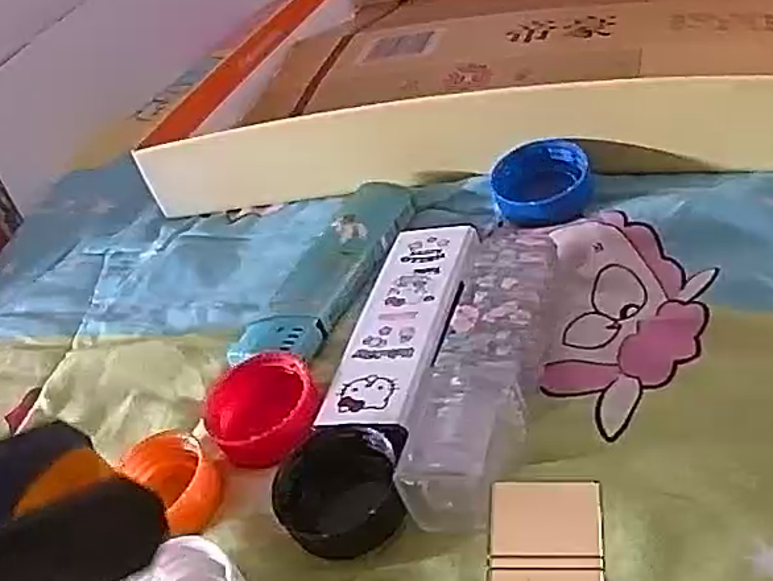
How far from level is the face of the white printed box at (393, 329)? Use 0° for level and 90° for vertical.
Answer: 1°
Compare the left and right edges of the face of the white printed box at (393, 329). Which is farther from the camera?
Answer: The left edge
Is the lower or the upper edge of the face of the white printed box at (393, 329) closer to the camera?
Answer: The lower edge
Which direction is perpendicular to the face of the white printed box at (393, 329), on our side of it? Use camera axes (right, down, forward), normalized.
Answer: (-0.32, -0.76, -0.57)
